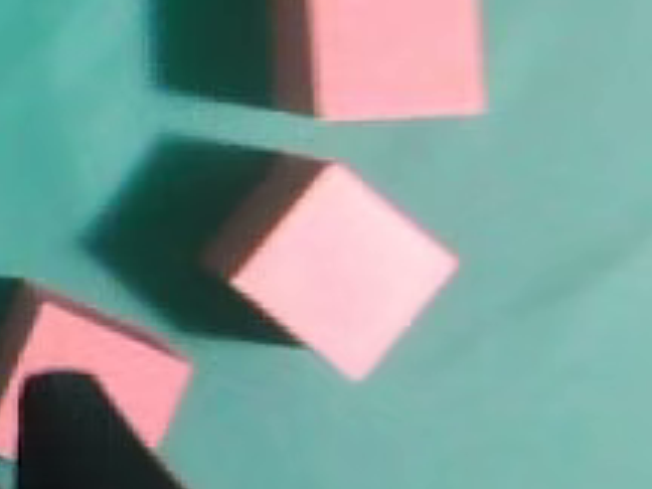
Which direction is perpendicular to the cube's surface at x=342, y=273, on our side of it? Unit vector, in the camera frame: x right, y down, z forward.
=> (0.30, 0.10, -0.95)
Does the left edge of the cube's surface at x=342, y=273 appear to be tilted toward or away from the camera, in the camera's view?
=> toward the camera
